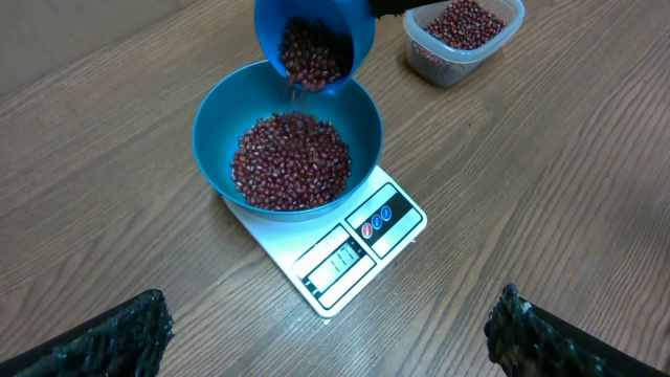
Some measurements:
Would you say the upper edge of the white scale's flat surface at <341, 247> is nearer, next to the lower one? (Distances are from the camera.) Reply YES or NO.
NO
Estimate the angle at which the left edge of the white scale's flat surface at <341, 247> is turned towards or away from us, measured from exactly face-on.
8 degrees towards.
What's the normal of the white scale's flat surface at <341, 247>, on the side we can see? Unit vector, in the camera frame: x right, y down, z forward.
x=0.11, y=-0.38, z=-0.92
